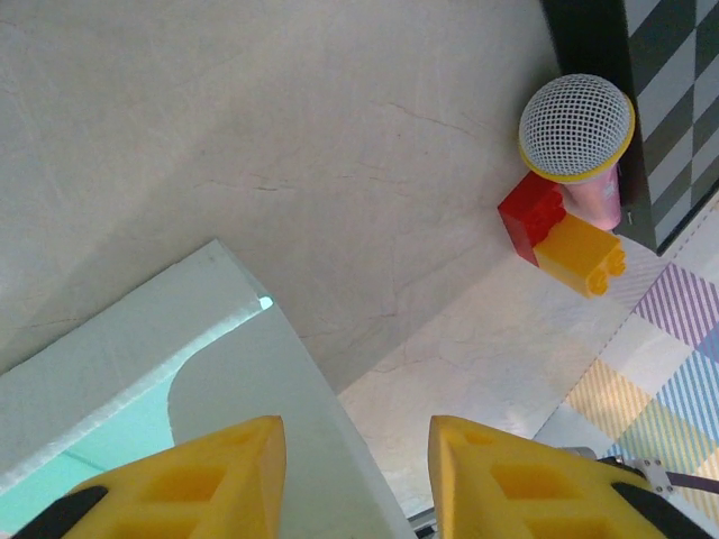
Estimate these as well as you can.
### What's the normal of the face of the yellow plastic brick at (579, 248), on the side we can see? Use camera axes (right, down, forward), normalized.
(-0.50, -0.37, -0.78)

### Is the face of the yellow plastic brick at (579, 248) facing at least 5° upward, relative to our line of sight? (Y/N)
Y

